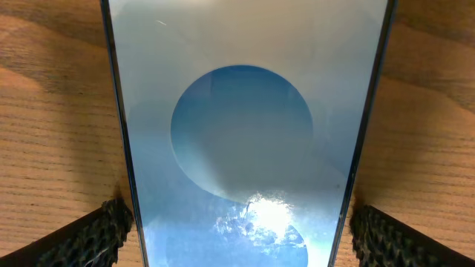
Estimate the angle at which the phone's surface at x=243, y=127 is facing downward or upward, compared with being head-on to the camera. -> Downward by 19 degrees
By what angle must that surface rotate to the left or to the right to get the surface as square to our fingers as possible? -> 0 degrees
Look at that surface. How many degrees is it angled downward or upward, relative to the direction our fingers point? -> Upward by 5 degrees
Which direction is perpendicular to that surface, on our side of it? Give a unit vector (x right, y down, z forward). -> x=-0.01, y=0.36, z=-0.93
